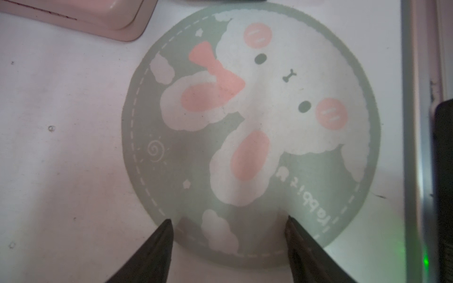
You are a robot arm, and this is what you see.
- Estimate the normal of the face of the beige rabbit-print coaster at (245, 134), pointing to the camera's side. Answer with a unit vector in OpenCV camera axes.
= [-0.07, -0.16, -0.98]
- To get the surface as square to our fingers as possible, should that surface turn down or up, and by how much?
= turn it 37 degrees down
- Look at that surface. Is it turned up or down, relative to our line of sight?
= up
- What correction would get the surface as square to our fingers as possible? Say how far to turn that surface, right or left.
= turn it 5 degrees right
